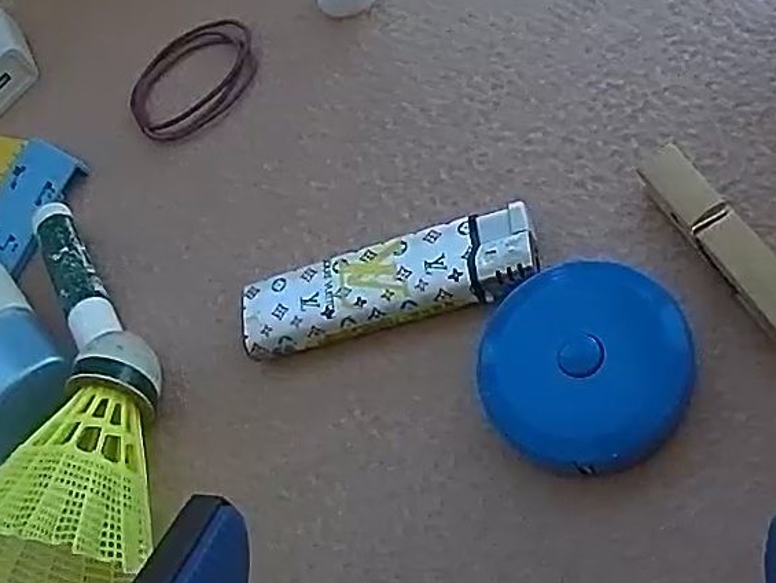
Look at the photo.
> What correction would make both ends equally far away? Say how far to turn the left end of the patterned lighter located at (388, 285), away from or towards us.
Turn it 17 deg towards us
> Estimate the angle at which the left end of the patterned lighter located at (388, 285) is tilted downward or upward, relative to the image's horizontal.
17 deg downward
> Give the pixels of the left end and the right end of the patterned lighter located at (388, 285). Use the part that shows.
(239, 331) and (537, 241)
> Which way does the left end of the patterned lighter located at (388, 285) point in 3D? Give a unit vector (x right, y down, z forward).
x=-0.92, y=0.28, z=0.28
